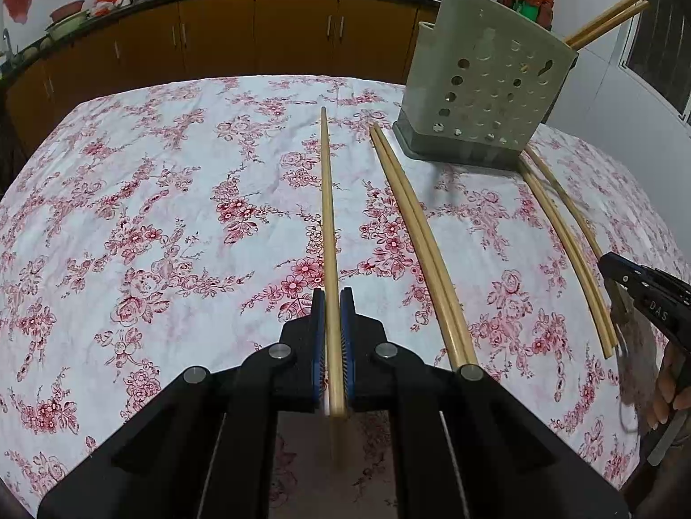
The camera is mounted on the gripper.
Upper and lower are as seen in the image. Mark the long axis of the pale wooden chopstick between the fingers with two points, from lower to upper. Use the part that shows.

(337, 418) and (323, 107)

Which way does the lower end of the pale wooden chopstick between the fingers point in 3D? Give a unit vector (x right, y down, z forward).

x=0.07, y=0.83, z=-0.56

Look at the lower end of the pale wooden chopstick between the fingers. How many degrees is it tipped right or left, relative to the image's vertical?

3° right.

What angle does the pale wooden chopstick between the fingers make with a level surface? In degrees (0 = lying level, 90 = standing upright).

2°.

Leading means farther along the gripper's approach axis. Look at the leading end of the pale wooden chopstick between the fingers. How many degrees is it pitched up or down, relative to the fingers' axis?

34° up.

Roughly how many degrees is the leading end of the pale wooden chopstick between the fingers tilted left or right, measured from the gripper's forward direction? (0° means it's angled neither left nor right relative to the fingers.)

3° left.

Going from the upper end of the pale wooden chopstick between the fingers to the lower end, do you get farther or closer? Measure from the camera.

Closer.

